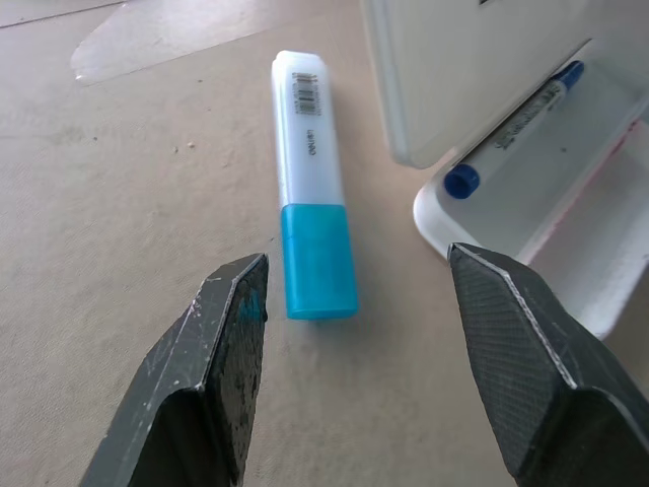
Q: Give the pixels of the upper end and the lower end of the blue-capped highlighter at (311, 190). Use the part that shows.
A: (296, 50) and (324, 319)
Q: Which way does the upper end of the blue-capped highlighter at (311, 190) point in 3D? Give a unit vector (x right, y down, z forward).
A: [-0.10, -0.89, 0.45]
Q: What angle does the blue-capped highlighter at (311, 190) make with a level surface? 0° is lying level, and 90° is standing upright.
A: 2 degrees
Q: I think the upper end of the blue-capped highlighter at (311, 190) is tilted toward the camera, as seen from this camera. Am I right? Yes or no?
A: No
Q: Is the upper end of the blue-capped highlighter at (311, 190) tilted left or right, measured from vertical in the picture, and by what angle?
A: 6 degrees left
